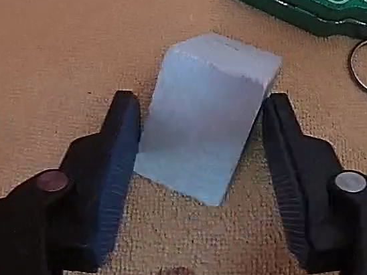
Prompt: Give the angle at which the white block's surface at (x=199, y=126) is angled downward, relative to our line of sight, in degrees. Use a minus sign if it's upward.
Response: 16

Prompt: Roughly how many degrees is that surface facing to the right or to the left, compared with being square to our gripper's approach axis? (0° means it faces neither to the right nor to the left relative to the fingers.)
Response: 15 degrees left

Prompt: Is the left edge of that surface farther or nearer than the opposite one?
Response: Farther

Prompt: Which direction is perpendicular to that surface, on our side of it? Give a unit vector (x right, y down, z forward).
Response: (-0.26, 0.30, -0.92)

